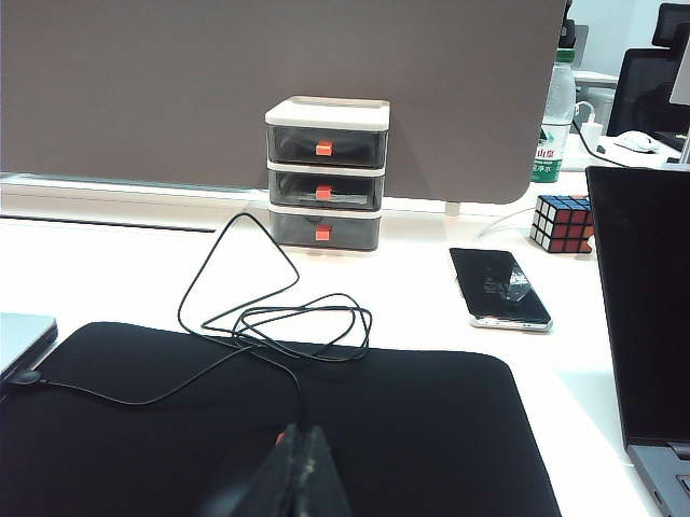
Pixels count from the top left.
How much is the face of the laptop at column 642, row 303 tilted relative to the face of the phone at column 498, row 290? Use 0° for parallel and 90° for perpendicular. 58°
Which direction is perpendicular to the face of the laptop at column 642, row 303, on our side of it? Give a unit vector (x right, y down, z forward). [-0.13, -0.12, -0.98]
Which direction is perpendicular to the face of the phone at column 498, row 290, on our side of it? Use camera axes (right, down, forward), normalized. [0.04, -0.90, -0.43]
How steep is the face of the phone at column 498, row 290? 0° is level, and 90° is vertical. 1°
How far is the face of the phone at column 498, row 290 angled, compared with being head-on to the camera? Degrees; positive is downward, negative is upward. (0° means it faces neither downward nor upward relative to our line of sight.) -62
